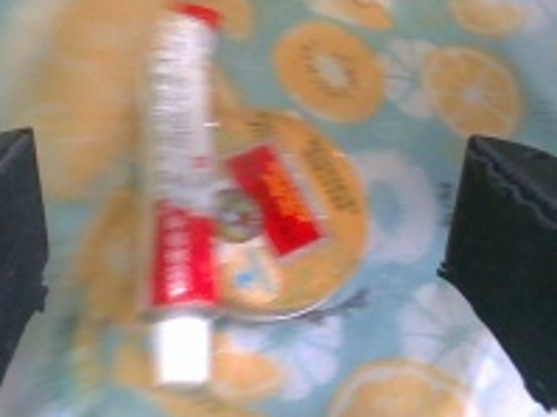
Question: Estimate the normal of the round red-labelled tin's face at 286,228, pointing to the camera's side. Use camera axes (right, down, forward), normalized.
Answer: [0.32, -0.38, -0.87]

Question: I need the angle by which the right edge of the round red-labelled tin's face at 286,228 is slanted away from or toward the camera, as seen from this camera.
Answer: Away from the camera by 21 deg.

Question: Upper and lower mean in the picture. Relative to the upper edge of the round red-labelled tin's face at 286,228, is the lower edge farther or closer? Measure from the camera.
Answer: Closer.

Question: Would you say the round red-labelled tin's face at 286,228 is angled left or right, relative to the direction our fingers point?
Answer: Right.

